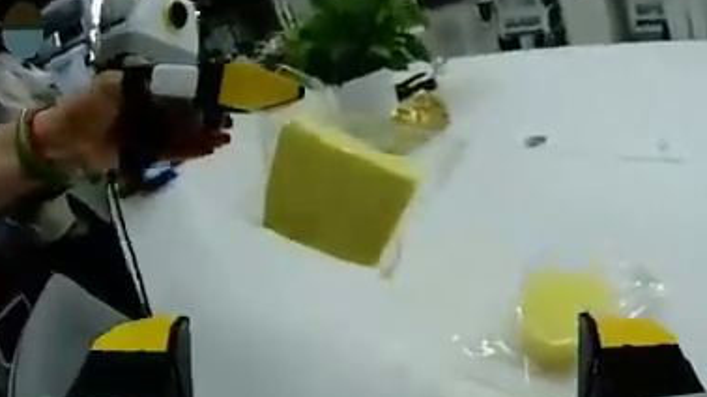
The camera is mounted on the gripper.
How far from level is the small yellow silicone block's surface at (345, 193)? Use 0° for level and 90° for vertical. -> 77 deg
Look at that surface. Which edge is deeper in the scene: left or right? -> left
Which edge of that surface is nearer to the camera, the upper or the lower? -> upper
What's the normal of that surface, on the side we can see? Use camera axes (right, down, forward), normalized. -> x=-0.27, y=0.31, z=-0.91
